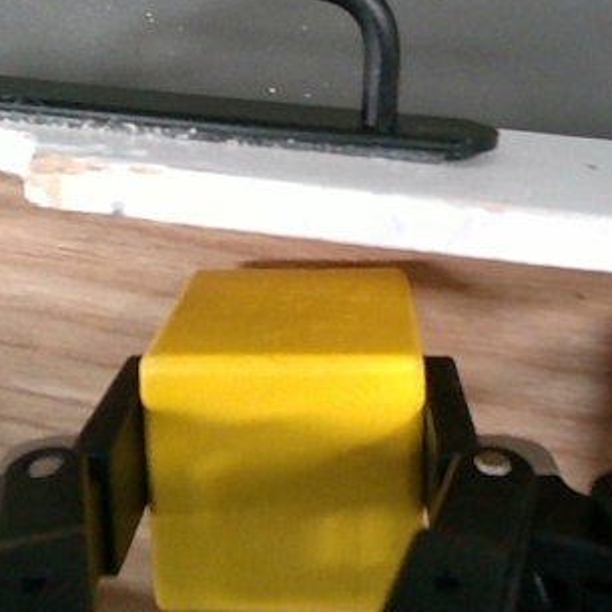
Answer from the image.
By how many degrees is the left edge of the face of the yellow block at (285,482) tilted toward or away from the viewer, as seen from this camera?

4 degrees away from the viewer

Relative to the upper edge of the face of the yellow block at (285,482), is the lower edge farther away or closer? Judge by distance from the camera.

farther away

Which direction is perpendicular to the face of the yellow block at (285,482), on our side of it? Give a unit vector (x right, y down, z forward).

x=-0.04, y=0.34, z=-0.94

